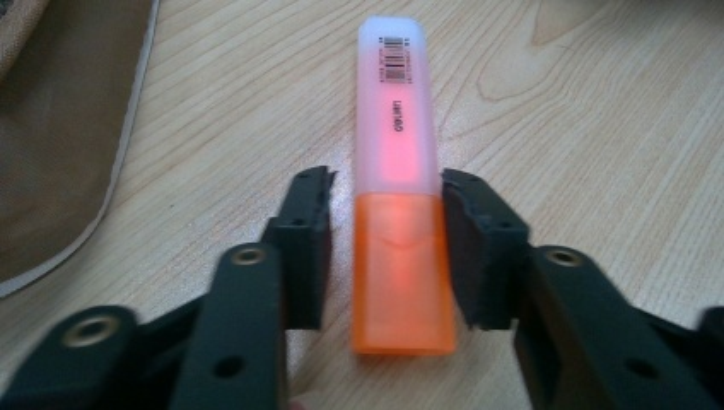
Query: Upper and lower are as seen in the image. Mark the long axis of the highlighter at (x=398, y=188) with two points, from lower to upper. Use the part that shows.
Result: (x=406, y=354) and (x=389, y=16)
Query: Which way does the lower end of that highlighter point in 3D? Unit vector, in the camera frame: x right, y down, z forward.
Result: [0.00, 0.88, -0.48]
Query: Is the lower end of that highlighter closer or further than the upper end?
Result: Closer.
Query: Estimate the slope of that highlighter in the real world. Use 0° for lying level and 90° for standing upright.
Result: 1°.
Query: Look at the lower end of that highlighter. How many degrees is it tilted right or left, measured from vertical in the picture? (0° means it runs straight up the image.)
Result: 3° right.
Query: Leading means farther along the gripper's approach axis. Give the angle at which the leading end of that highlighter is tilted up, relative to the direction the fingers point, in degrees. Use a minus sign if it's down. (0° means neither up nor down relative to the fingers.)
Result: 44
